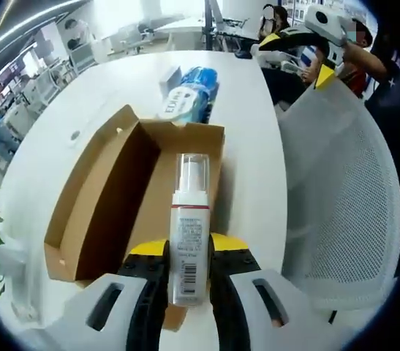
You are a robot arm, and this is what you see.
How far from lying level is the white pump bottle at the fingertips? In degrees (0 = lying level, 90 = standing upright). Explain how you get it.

Ends: lower column 187, row 307; upper column 191, row 153
Axis, upper to lower (right, down, forward): x=0.00, y=0.95, z=-0.31
Up: x=-0.01, y=-0.46, z=-0.89
Result: 9°

